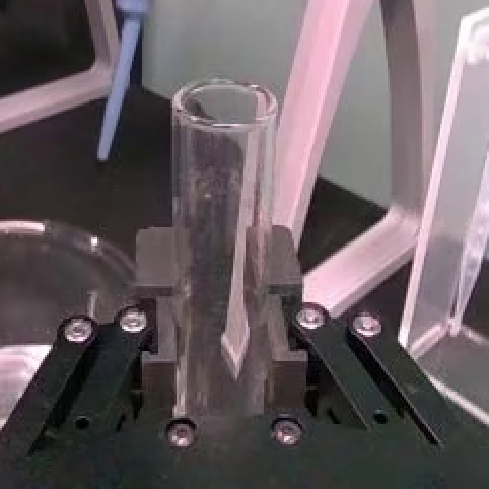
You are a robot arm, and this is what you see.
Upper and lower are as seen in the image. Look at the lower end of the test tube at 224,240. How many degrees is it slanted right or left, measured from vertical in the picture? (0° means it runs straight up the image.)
left by 2 degrees
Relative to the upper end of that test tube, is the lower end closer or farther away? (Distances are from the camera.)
farther away
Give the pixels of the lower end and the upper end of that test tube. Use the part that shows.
217,417 and 231,80
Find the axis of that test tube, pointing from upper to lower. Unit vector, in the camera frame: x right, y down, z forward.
[-0.05, 0.88, 0.48]
